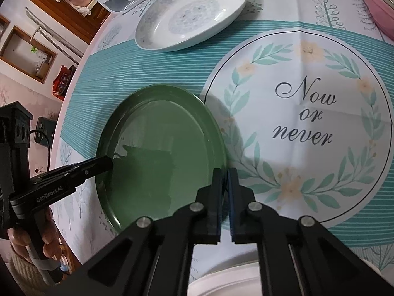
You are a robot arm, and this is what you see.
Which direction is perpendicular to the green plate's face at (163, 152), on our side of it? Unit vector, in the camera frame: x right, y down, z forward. [-0.47, -0.07, -0.88]
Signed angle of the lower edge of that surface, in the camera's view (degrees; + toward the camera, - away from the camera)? 4
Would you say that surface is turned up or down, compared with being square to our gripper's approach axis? Up.
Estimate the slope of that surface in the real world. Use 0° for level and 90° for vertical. 5 deg.
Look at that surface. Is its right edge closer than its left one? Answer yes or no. Yes.
